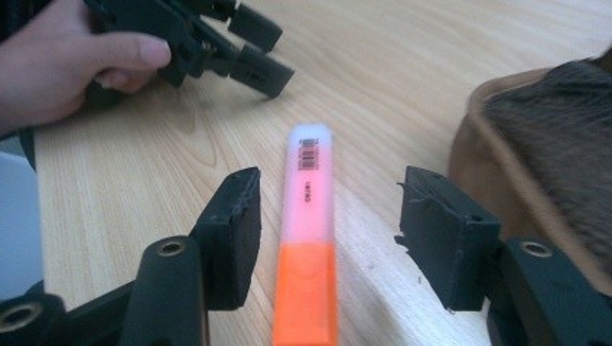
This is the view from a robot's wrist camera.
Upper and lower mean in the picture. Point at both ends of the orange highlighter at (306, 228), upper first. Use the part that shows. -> (307, 124) and (304, 345)
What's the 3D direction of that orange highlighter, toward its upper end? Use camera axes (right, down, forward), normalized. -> (0.01, -0.77, 0.64)
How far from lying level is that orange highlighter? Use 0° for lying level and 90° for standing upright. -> 0 degrees
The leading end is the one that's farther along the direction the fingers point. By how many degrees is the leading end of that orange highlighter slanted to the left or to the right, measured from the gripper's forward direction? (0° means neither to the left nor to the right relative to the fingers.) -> to the right by 1 degree
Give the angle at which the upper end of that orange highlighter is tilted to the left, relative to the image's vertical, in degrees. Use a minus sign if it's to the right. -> -1
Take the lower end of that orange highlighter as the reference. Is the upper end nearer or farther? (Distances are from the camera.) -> farther
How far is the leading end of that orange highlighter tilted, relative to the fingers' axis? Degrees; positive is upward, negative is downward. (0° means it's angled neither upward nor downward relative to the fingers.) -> 32
